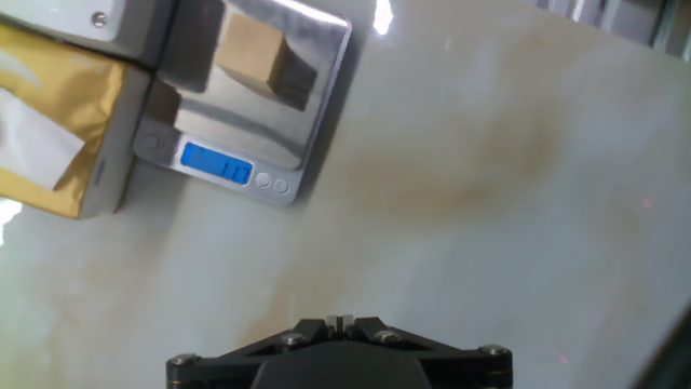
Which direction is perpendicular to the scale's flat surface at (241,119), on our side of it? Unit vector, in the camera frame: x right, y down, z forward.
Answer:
x=0.03, y=0.03, z=-1.00
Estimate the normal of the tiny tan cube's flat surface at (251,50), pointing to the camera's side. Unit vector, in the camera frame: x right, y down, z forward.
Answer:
x=0.01, y=0.04, z=-1.00
